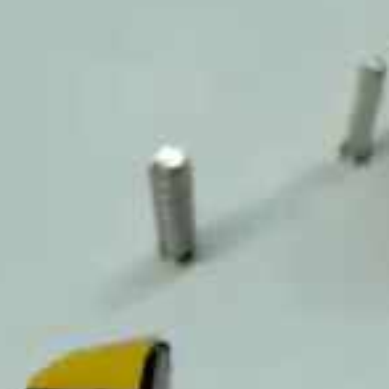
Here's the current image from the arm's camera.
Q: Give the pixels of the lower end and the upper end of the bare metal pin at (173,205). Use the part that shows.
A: (179,263) and (169,146)
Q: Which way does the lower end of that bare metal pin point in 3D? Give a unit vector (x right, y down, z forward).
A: [0.02, 0.67, 0.74]
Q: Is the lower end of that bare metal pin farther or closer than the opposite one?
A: farther
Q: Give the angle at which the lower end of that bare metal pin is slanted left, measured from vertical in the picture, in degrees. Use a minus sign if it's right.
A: -5
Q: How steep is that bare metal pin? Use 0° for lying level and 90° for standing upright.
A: 88 degrees
